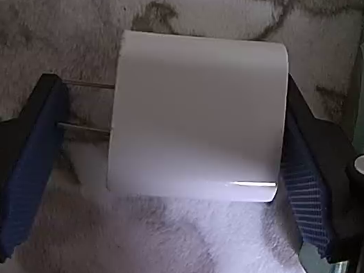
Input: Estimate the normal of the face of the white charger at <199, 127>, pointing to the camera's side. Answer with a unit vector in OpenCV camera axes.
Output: (-0.03, 0.16, -0.99)
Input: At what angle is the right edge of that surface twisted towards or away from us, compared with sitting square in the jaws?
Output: towards by 5°
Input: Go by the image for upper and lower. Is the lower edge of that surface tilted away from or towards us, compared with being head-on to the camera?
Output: away
